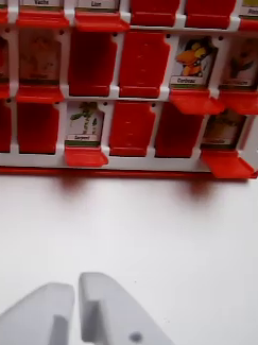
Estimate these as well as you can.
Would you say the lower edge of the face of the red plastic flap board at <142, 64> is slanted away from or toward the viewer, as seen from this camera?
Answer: away
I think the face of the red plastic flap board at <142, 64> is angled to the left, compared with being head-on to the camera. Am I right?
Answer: no
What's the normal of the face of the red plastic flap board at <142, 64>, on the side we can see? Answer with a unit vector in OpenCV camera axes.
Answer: x=0.24, y=0.42, z=-0.87
